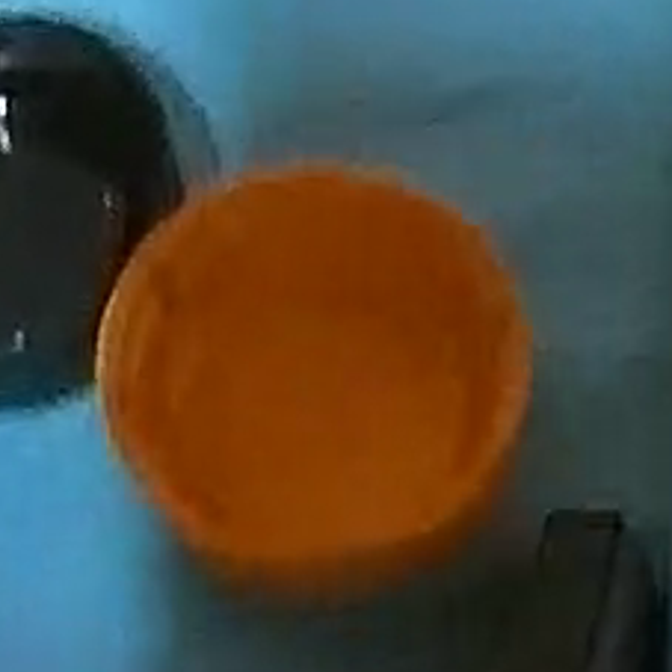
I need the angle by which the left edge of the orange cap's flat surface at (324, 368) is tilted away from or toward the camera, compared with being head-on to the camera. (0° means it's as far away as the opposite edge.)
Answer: 3° away from the camera
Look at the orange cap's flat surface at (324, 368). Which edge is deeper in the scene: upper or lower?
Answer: the upper edge
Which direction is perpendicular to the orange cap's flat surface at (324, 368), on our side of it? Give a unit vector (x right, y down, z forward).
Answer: [-0.04, -0.21, -0.98]
